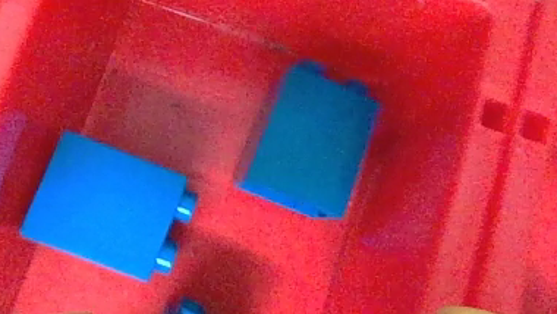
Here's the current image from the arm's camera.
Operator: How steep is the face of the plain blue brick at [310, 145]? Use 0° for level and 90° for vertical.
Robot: 2 degrees
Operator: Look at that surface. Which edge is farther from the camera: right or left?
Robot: right
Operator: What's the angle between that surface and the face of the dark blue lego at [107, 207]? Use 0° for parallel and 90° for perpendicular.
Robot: 3 degrees
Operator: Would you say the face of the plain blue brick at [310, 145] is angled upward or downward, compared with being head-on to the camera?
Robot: up
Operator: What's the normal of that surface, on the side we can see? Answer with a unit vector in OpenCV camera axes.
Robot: (0.15, -0.15, -0.98)
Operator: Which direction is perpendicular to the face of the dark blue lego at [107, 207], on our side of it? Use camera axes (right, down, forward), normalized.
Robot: (0.14, -0.09, -0.99)
